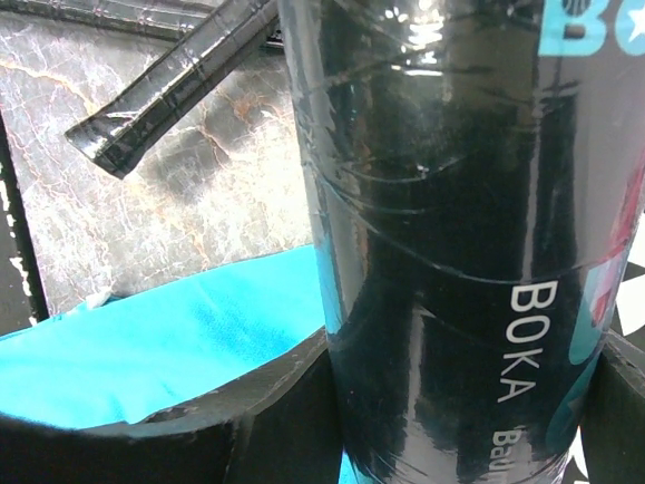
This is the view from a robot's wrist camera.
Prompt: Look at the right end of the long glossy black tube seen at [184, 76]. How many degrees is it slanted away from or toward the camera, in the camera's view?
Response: 3 degrees away.

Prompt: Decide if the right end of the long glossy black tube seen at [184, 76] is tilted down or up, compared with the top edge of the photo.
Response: Up.

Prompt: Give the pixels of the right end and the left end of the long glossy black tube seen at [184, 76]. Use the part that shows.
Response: [275, 1] and [87, 157]

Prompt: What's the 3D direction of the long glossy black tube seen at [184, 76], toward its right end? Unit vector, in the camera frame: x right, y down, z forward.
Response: [0.70, -0.71, 0.00]

